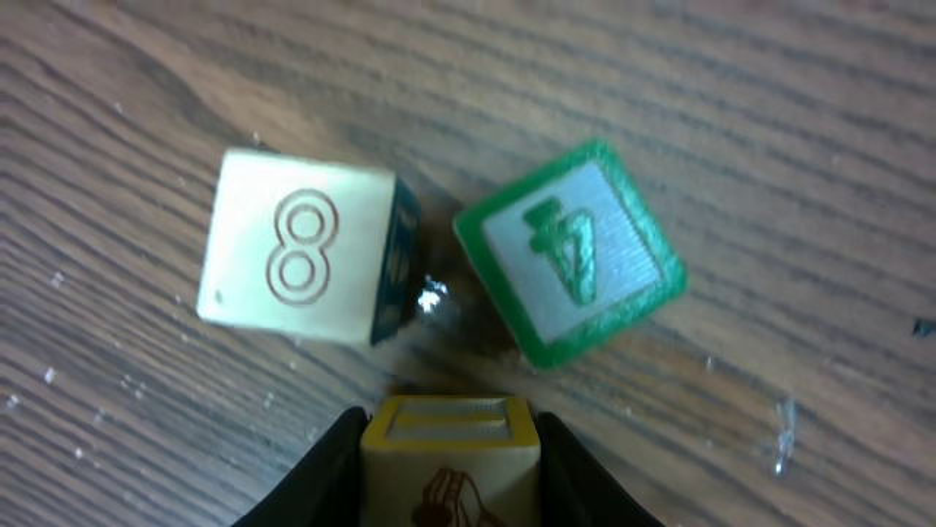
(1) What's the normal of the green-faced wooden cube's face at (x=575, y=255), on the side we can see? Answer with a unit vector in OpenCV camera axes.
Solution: (-0.02, -0.03, -1.00)
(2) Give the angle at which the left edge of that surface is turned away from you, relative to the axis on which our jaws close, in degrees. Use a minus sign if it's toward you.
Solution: 1
